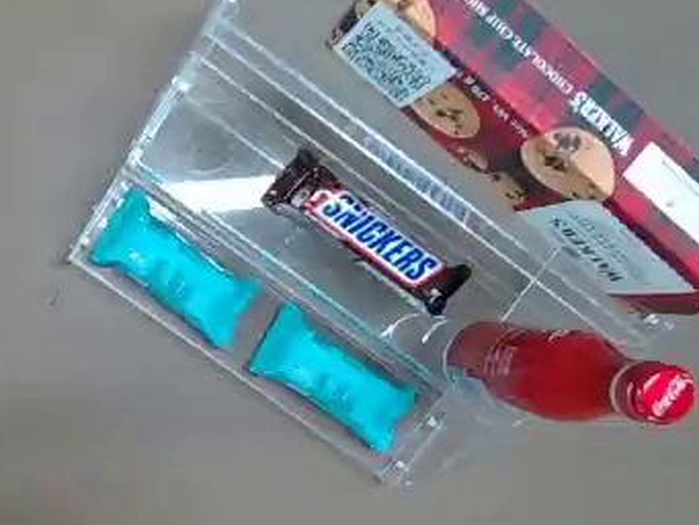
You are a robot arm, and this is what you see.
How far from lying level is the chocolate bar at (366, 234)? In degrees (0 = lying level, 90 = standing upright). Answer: 1°.
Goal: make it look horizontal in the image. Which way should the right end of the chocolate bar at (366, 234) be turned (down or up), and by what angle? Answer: Turn it 38° up.
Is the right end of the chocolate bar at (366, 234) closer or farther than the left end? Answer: Farther.
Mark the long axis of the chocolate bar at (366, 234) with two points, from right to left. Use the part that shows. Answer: (452, 300) and (283, 168)
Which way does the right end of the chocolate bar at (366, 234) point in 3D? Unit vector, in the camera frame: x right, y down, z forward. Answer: [0.76, 0.61, 0.21]
